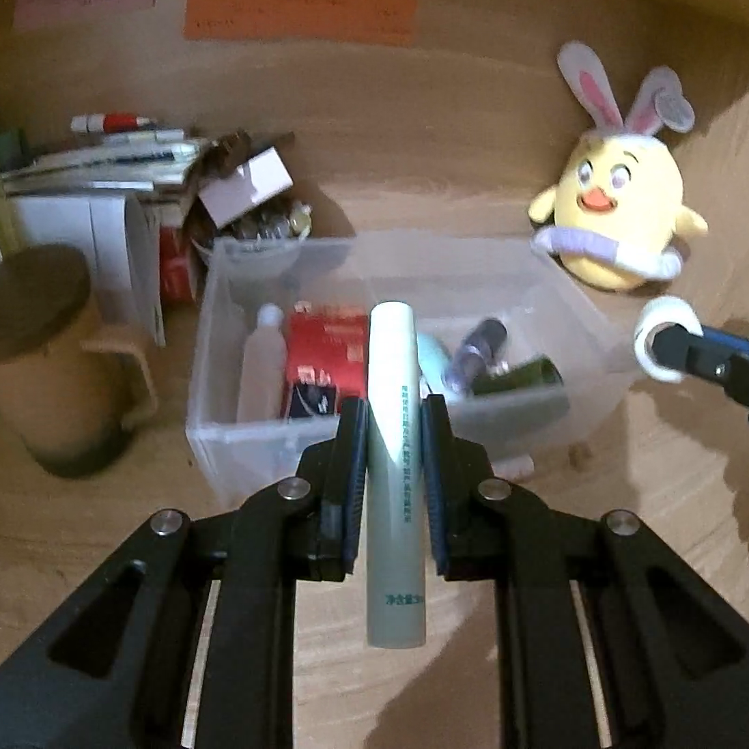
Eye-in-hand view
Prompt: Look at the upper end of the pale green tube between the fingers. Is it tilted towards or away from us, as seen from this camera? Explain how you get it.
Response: Ends: upper (394, 302); lower (394, 648)
Axis, lower to upper (right, down, forward): [0.02, -0.90, 0.44]
Result: away from us

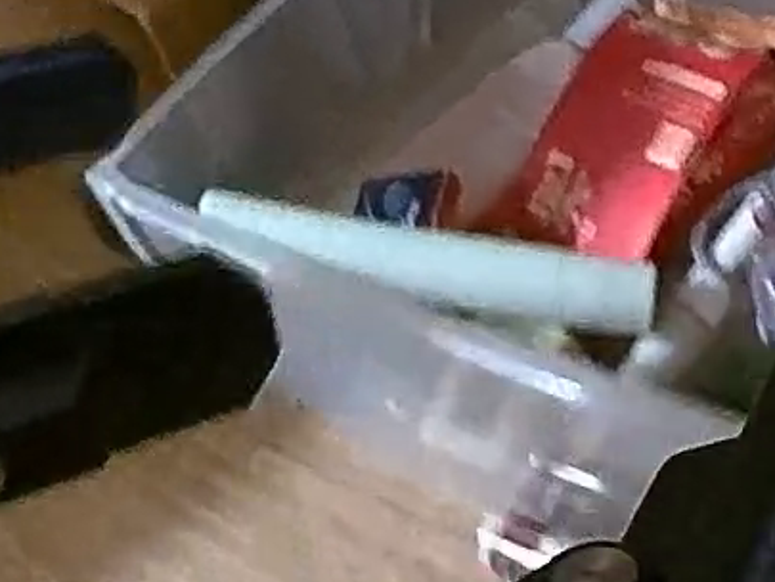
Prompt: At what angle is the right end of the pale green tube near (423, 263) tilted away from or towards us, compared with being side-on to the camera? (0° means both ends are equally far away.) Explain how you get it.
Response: Ends: right (654, 311); left (197, 206)
Axis, left to right (right, down, forward): [0.98, 0.19, -0.09]
Result: towards us by 4°

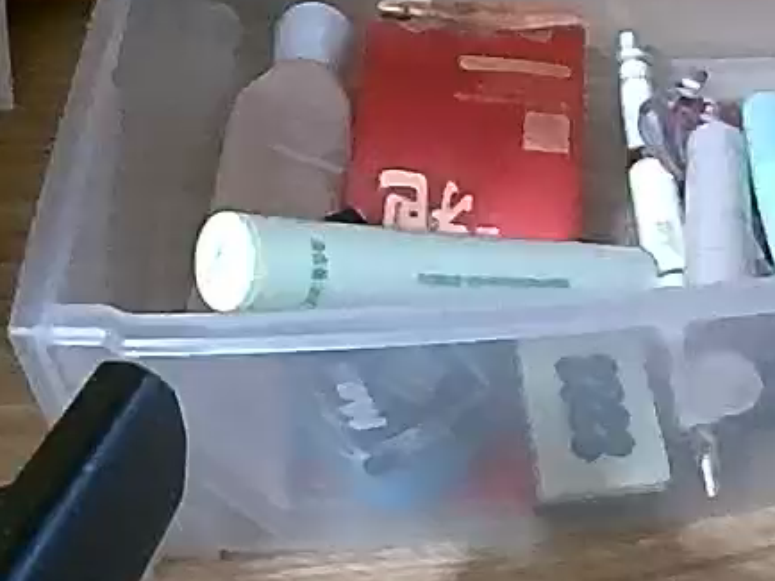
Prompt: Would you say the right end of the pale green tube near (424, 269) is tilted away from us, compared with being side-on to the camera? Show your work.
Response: Ends: right (656, 267); left (193, 264)
Axis, left to right (right, down, forward): [0.77, -0.01, 0.64]
Result: yes

